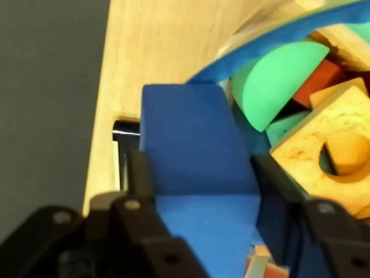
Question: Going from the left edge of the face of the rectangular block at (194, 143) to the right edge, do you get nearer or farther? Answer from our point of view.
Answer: farther

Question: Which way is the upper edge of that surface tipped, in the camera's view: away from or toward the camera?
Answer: away

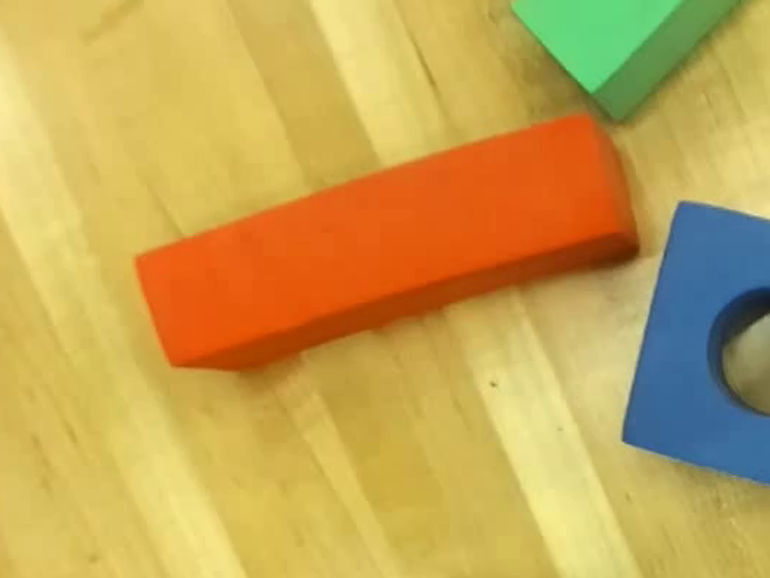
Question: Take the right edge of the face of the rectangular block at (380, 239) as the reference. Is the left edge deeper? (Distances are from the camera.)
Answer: yes

